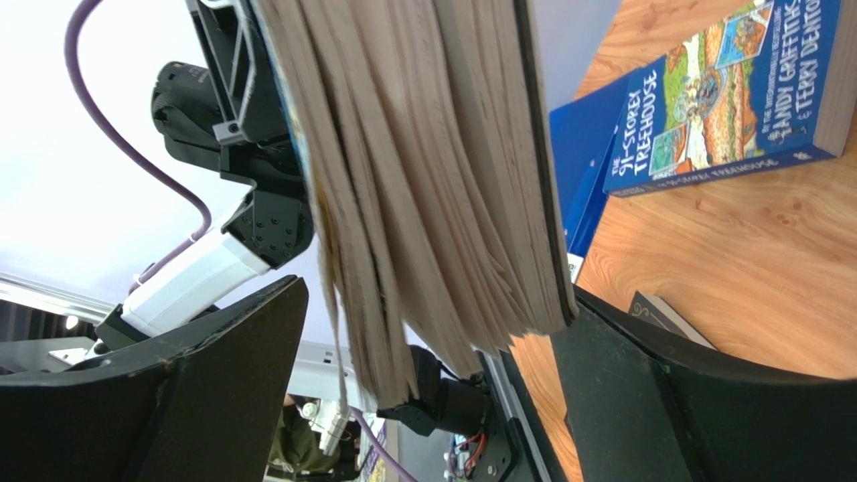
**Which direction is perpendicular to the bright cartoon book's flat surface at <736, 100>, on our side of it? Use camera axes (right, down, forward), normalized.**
[-0.93, -0.29, -0.22]

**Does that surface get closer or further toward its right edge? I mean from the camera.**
Closer.

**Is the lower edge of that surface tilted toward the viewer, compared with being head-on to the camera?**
Yes.

